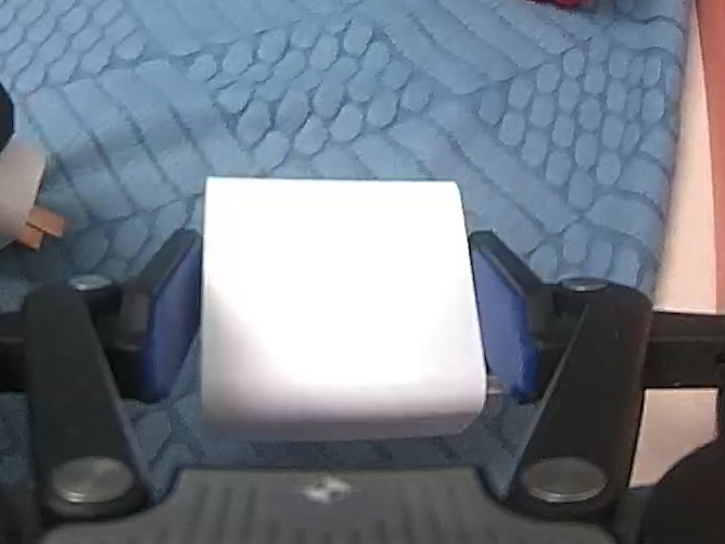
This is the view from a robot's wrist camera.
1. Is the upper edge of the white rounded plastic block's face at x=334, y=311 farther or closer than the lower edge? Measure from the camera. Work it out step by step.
Normal (right, down, forward): x=0.08, y=-0.34, z=-0.94
Result: farther
